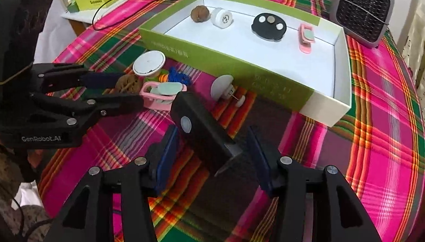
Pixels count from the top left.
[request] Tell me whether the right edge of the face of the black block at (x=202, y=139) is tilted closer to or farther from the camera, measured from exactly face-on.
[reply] Closer.
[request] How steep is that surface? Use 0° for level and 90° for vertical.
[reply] 57°.
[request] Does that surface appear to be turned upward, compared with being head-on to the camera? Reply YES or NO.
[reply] NO
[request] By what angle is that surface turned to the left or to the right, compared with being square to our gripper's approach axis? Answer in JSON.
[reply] {"direction": "left", "degrees": 44}
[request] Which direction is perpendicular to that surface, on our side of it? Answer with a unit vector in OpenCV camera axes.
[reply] (-0.69, 0.26, -0.67)
